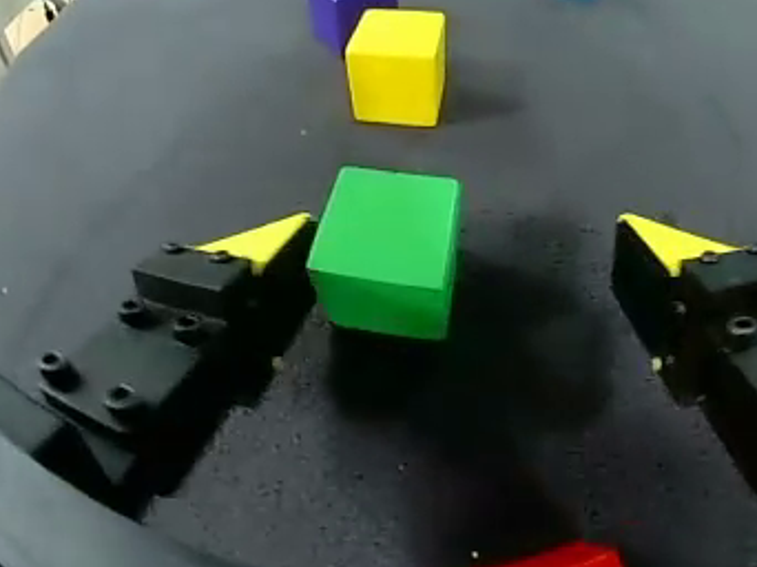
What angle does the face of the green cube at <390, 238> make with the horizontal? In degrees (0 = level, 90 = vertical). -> 2°
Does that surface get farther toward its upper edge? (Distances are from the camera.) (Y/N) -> Y
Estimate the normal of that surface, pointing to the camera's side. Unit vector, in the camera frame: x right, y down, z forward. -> [-0.11, -0.47, -0.87]
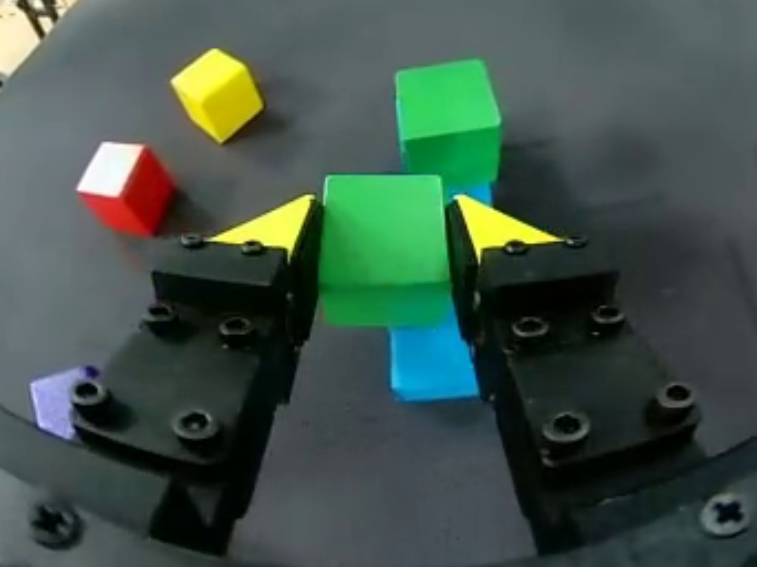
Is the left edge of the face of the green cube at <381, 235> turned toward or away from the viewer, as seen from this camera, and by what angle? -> 7° away
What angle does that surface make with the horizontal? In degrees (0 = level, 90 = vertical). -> 4°
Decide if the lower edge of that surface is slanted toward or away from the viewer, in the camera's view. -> toward
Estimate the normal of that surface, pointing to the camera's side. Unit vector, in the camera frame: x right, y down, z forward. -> [-0.11, -0.40, -0.91]
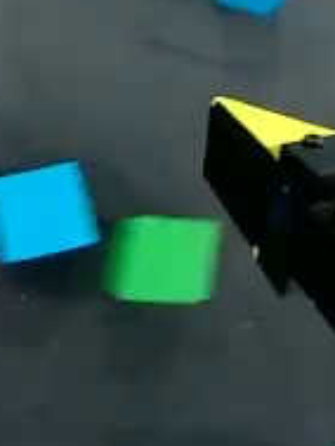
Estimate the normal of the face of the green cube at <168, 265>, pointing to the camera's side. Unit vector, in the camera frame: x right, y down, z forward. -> [0.30, -0.02, -0.95]
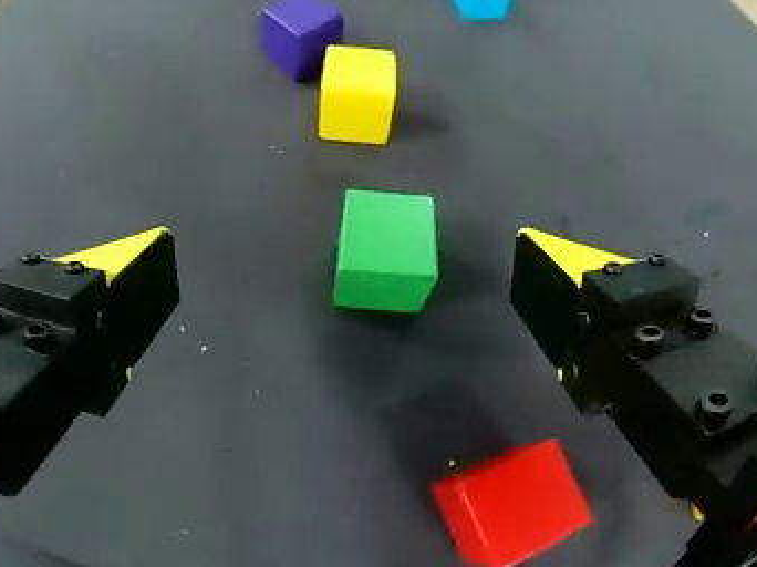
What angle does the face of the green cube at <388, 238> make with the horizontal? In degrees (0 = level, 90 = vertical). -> 0°
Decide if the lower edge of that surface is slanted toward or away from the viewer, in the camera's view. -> toward
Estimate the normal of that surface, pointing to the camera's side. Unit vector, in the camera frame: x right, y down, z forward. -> [0.11, -0.41, -0.91]
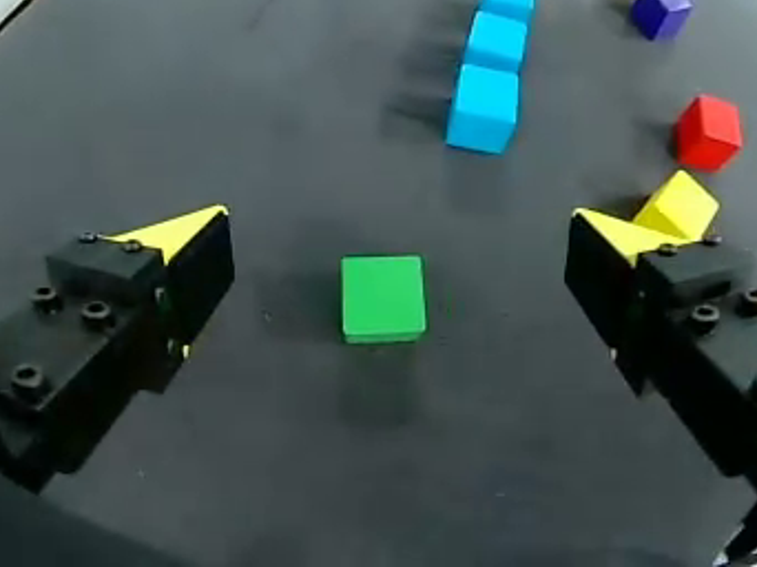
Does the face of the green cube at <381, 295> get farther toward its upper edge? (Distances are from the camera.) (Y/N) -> Y
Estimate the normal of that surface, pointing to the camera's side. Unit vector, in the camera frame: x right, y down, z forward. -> [0.05, -0.23, -0.97]
